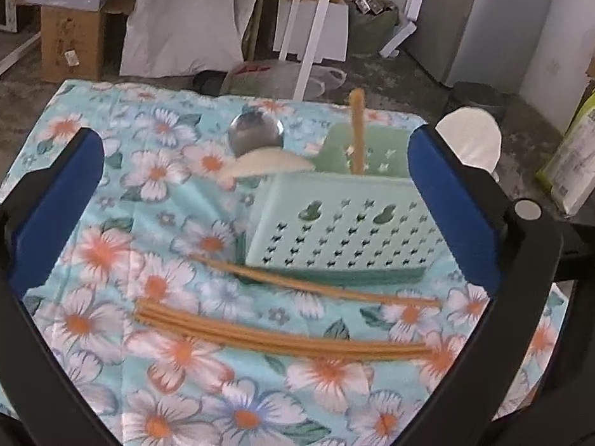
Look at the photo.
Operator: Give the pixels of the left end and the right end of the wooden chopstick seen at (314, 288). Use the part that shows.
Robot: (190, 255) and (441, 303)
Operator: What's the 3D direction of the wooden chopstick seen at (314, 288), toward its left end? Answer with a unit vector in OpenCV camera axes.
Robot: [-0.94, -0.26, -0.21]
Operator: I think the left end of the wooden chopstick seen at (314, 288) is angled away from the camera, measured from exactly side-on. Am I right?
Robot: nope
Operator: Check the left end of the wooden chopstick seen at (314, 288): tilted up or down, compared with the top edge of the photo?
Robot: up
